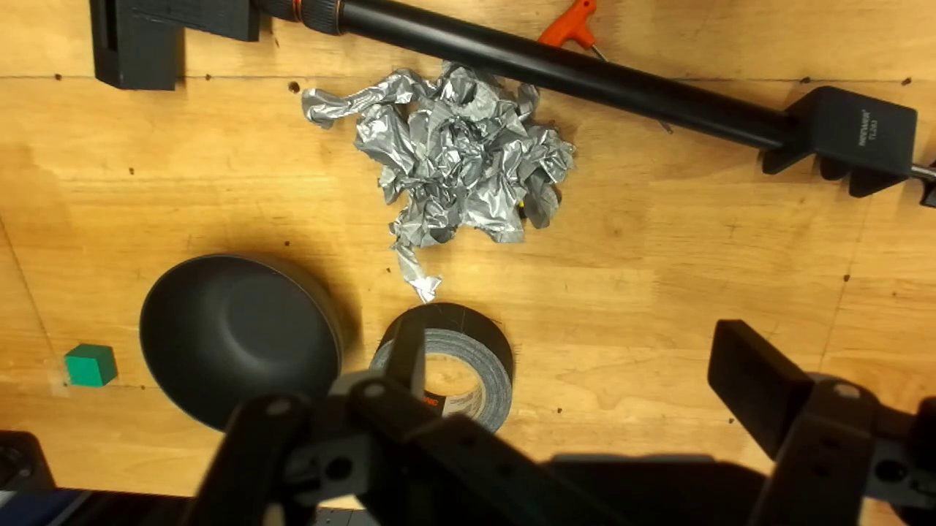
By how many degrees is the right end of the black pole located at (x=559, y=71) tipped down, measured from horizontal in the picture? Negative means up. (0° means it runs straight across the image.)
15
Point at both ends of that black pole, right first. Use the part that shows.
(x=792, y=135) and (x=336, y=9)
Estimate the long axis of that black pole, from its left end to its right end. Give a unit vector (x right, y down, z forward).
x=0.97, y=0.26, z=0.02
